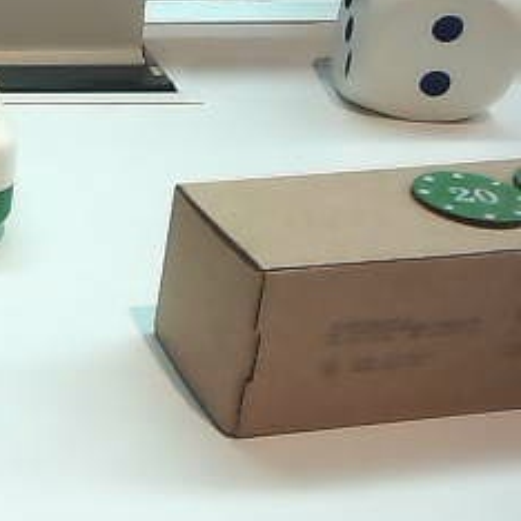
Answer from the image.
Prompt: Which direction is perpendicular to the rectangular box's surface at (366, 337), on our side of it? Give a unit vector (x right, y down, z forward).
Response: (0.46, 0.46, -0.76)

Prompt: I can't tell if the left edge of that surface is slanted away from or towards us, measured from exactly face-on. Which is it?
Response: Towards

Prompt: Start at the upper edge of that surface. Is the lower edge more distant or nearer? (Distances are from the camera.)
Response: More distant

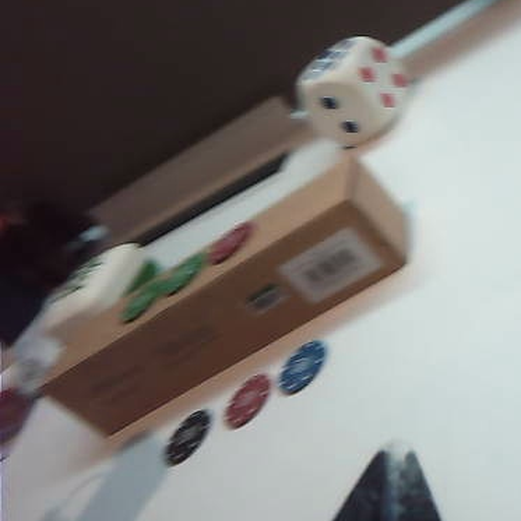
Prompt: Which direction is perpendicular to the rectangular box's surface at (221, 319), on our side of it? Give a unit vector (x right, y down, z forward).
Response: (-0.20, 0.57, -0.80)

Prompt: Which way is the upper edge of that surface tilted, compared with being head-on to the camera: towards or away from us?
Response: Towards

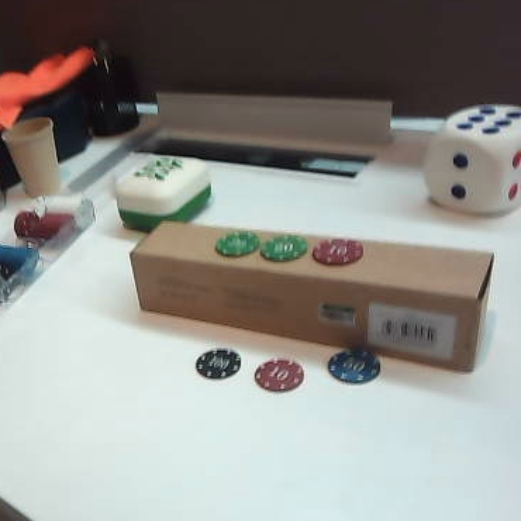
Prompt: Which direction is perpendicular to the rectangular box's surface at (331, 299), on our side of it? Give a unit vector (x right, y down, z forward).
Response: (-0.38, 0.47, -0.80)

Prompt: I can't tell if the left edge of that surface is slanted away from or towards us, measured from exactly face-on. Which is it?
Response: Away

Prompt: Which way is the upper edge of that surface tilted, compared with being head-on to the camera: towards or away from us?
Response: Towards

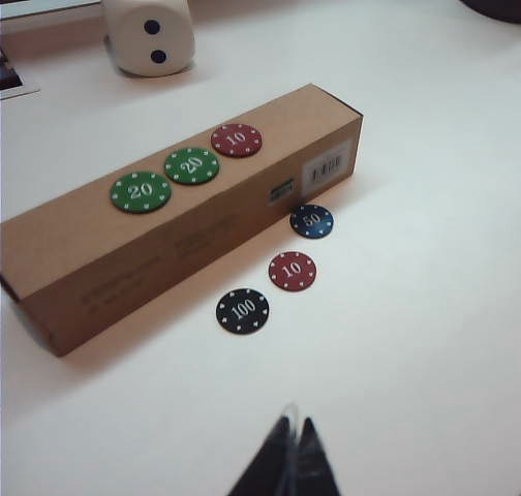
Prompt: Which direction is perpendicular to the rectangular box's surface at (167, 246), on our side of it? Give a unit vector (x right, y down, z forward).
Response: (0.64, 0.56, -0.52)

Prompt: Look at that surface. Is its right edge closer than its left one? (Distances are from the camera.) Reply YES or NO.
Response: NO

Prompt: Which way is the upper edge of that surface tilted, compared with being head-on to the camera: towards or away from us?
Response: Towards

